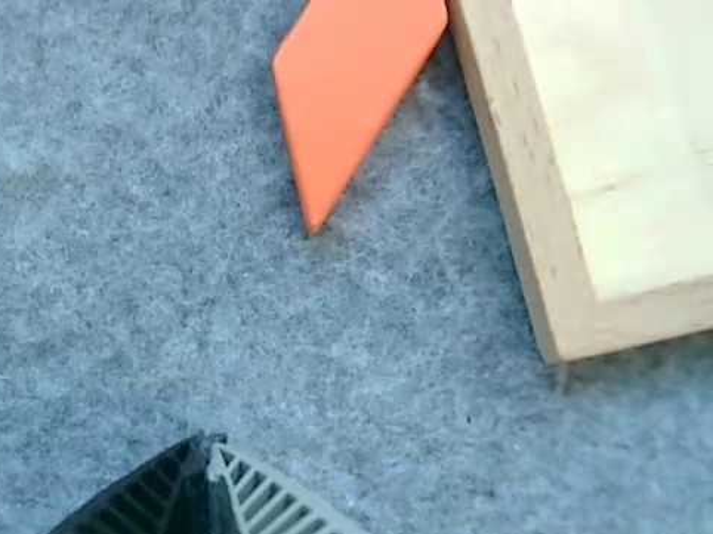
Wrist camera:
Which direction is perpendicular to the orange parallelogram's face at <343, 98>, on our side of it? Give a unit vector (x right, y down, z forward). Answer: x=0.08, y=-0.20, z=-0.98
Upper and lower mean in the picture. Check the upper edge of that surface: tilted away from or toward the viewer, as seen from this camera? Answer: away
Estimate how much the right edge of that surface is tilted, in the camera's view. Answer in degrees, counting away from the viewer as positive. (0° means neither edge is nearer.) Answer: 3
